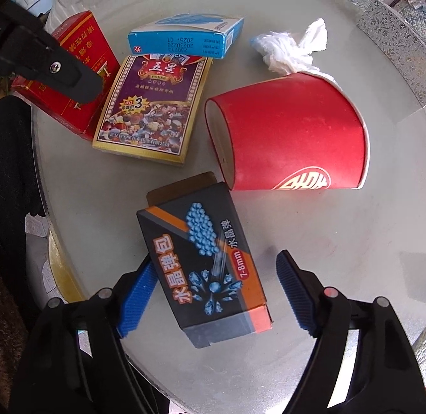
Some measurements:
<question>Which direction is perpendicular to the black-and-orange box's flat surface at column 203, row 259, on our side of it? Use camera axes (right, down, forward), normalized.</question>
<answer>[-0.02, -0.11, -0.99]</answer>
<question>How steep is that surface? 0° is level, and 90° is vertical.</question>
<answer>2 degrees</answer>
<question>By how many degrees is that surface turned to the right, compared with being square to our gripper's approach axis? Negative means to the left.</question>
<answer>1</answer>
